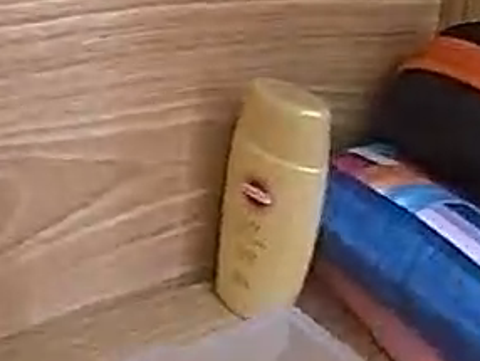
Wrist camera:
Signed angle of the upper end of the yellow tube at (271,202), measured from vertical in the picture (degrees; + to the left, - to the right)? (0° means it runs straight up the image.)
-10
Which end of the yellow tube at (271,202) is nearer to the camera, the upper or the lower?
Upper.
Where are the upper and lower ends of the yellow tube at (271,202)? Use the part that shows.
(289,83) and (249,321)
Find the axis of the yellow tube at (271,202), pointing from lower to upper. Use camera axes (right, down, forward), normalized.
[0.16, -0.91, -0.39]
